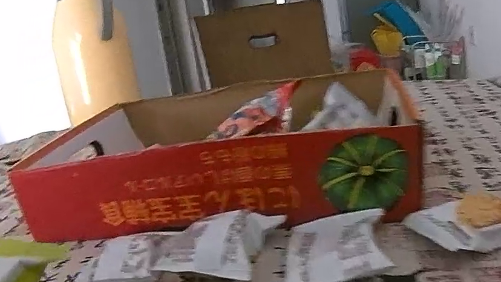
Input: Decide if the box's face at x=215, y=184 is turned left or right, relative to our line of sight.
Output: Left.
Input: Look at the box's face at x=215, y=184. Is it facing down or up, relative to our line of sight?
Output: Down.
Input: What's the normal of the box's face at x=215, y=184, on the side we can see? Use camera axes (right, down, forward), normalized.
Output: (-0.18, 0.36, -0.92)
